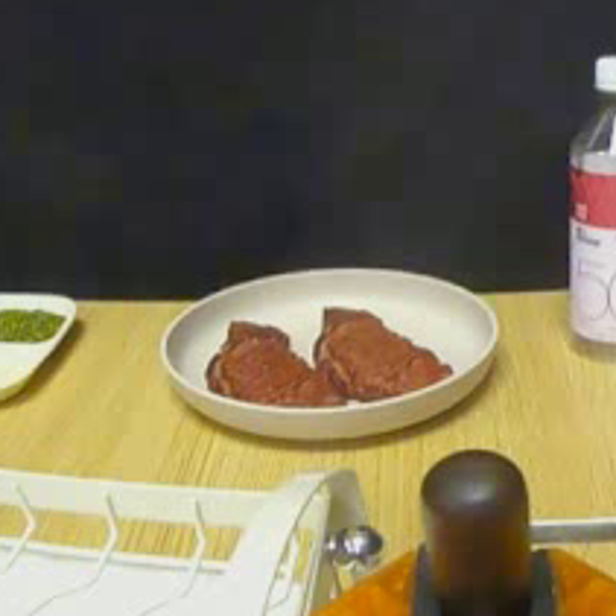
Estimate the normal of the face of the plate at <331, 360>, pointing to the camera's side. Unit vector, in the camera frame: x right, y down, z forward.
x=-0.09, y=-0.91, z=-0.41
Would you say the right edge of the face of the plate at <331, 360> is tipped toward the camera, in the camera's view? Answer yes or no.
yes
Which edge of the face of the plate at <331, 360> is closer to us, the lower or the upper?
lower
